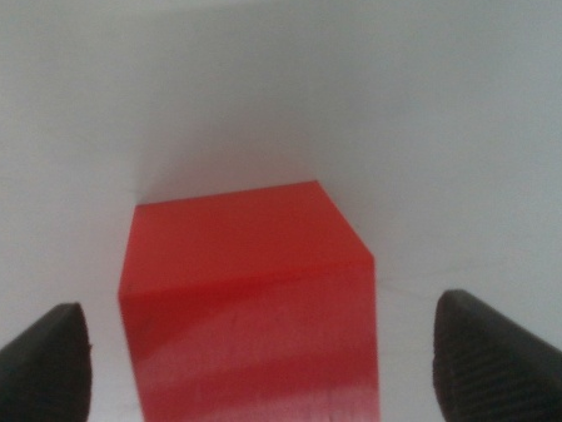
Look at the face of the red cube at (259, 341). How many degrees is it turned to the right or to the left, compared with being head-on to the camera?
9 deg right
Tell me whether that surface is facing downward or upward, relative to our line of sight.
down
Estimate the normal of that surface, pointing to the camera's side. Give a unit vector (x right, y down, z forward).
x=0.17, y=0.32, z=-0.93
